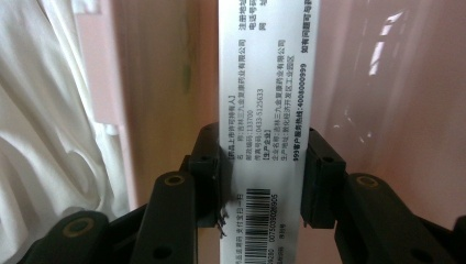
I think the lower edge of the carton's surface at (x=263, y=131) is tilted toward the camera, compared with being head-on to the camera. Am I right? nope
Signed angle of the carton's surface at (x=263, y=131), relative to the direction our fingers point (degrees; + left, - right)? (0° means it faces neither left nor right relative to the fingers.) 1
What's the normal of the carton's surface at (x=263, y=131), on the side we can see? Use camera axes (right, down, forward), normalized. [-0.01, 0.27, -0.96]
